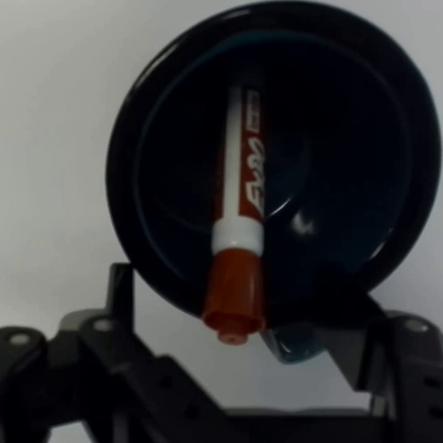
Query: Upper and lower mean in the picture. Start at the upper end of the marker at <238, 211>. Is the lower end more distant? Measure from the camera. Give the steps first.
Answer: Ends: lower <233, 344>; upper <244, 73>
Axis, upper to lower (right, down, forward): [-0.05, 0.84, -0.54]
Result: No
